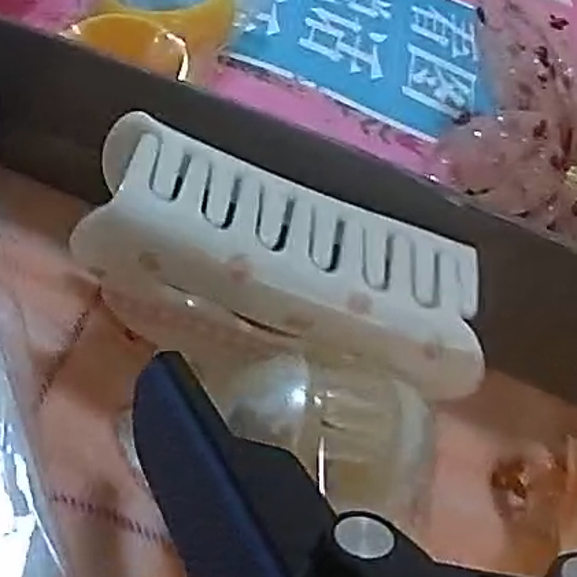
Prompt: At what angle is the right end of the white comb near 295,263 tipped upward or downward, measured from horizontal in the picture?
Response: 21° down

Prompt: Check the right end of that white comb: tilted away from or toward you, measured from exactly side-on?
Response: away

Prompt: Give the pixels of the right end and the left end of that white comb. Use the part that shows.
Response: 498,341 and 89,185

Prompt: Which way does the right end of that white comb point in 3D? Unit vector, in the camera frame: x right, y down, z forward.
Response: [0.92, 0.35, 0.20]

